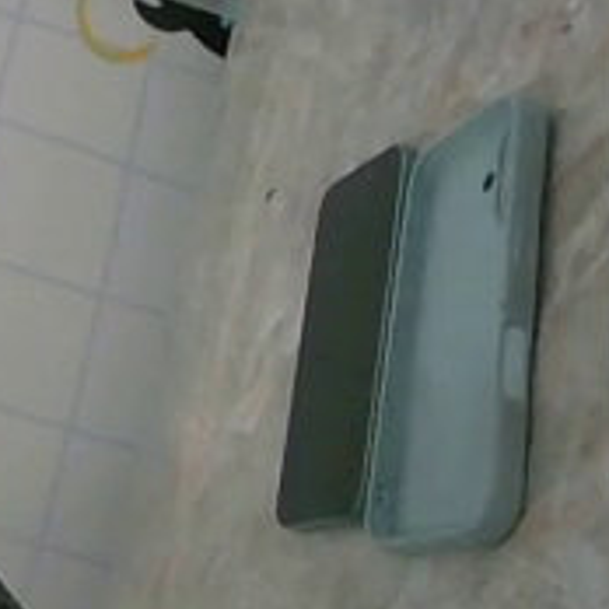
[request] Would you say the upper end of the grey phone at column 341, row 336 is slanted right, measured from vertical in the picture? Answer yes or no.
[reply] Yes.
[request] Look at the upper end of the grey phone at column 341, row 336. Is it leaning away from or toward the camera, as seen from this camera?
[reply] Away from the camera.
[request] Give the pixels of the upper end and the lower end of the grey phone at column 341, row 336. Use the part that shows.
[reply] column 369, row 143 and column 312, row 533
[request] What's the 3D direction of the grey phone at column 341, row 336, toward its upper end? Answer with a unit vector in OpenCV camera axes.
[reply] [0.16, -0.94, 0.32]
